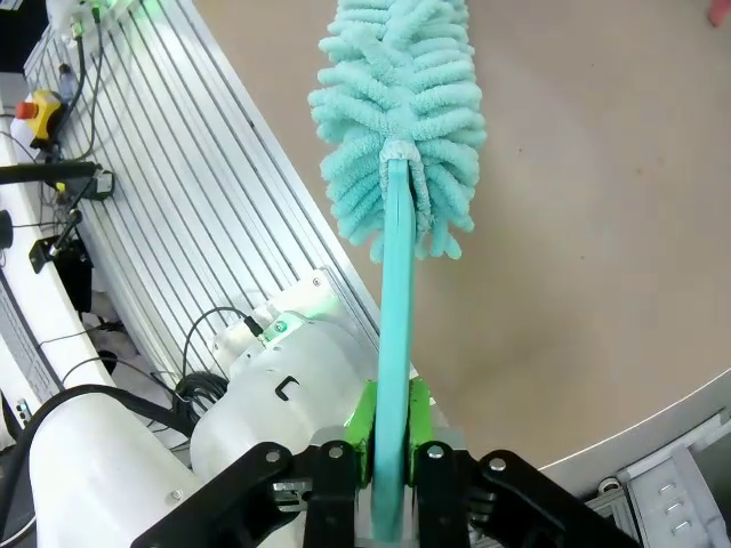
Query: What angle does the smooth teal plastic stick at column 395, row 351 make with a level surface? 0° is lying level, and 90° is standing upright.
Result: 24°
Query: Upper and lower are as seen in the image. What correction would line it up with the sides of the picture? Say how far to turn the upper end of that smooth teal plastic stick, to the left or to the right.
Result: turn it 3° left
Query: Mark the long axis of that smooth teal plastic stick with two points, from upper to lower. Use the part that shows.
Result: column 401, row 160 and column 383, row 541
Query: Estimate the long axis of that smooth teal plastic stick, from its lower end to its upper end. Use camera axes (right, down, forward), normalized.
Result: x=0.05, y=-0.98, z=0.18
